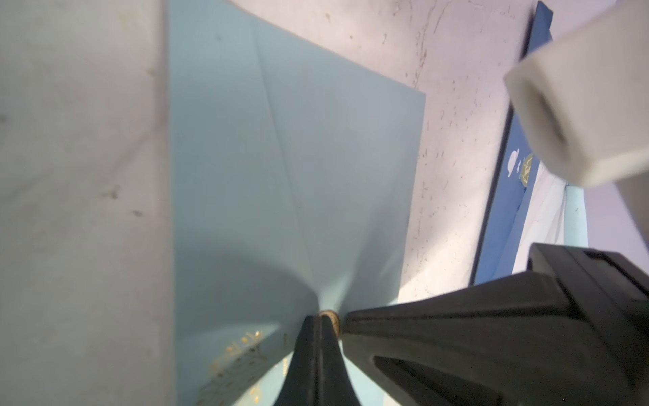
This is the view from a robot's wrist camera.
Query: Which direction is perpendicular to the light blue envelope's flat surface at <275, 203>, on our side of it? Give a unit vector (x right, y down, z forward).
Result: x=0.58, y=0.19, z=-0.80
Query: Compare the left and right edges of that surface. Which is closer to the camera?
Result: The left edge
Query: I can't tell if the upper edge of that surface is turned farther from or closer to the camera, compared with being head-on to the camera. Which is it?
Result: Closer to the camera
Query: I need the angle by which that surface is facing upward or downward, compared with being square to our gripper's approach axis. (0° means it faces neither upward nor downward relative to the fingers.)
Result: Upward by 14°
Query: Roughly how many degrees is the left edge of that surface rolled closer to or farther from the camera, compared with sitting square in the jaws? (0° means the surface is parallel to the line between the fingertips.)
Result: Closer to the camera by 34°
